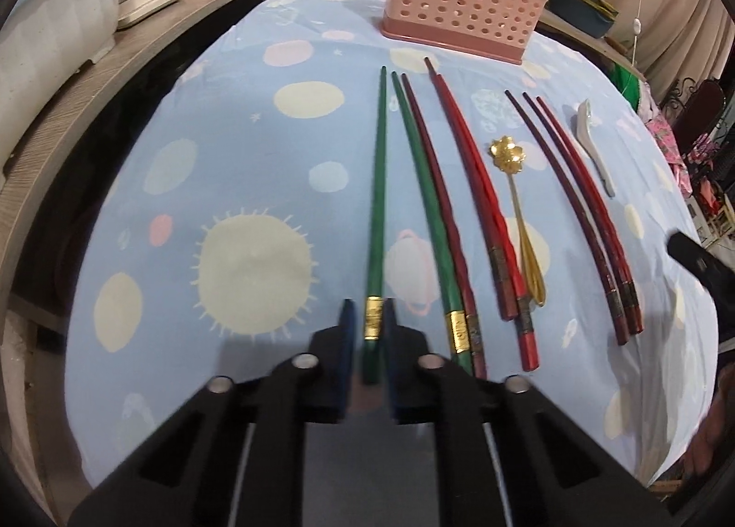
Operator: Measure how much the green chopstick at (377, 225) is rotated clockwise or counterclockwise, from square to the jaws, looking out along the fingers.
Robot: 4° clockwise
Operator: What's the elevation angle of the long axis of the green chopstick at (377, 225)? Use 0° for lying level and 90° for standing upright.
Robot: 0°
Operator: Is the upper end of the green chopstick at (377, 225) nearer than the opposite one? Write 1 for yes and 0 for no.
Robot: 0
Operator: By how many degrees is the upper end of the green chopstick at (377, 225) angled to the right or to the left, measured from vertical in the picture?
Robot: 3° to the right
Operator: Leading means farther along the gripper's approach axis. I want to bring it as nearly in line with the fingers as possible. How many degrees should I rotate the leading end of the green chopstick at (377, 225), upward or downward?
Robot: turn it 47° downward
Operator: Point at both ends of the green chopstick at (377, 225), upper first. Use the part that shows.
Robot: (383, 66) and (369, 384)
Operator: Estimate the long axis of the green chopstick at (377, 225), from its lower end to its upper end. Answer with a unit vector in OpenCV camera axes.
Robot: x=0.06, y=-0.93, z=0.37
